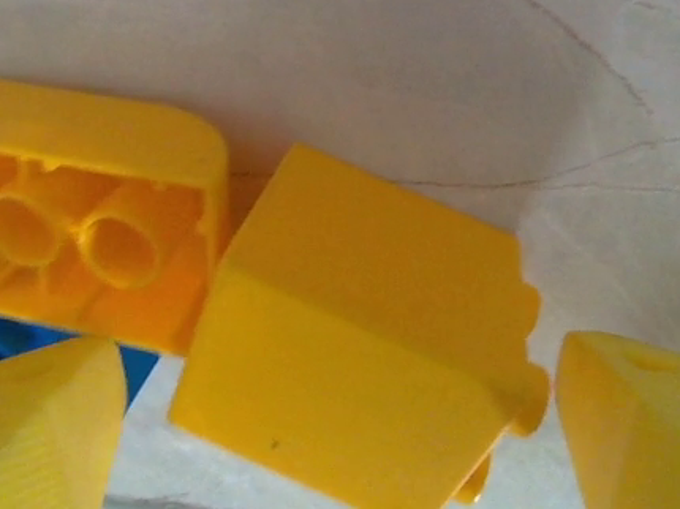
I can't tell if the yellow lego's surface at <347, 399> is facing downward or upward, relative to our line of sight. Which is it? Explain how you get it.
Normal (right, down, forward): [-0.18, 0.59, -0.78]
Result: down
